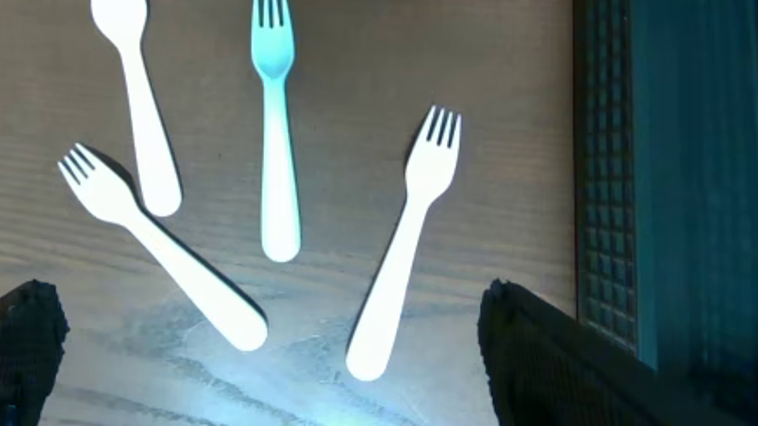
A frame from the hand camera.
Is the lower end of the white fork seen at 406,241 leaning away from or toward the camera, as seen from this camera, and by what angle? Away from the camera by 4 degrees.
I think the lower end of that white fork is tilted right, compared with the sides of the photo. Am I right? No.
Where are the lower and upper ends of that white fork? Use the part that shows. 357,378 and 451,111
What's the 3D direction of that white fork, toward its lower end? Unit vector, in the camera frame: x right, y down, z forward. [-0.34, 0.94, 0.03]
